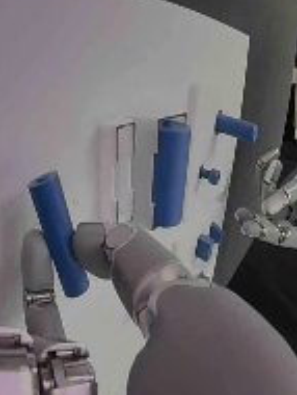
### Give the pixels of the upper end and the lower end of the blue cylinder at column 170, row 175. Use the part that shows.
column 174, row 121 and column 166, row 229

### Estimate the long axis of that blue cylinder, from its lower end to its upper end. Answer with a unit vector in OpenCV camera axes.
[0.05, -0.90, -0.43]

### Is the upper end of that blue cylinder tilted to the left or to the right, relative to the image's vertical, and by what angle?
Right by 4°.

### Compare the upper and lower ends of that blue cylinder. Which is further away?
Lower.

